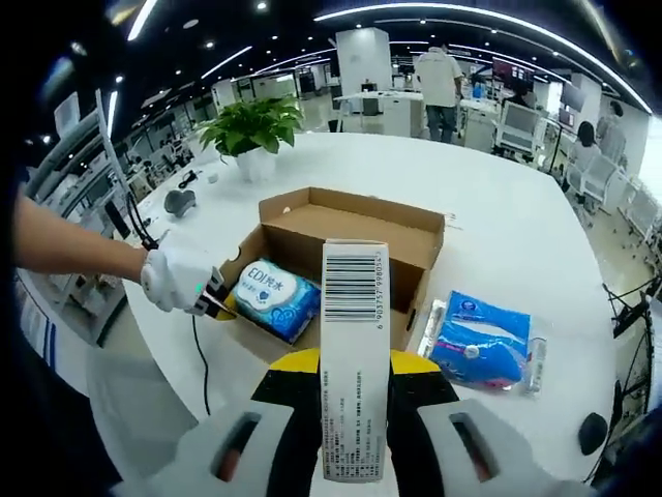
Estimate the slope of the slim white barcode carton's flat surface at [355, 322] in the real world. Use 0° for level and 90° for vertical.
29 deg
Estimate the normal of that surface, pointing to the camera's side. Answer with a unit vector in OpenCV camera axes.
[-0.06, -0.30, -0.95]
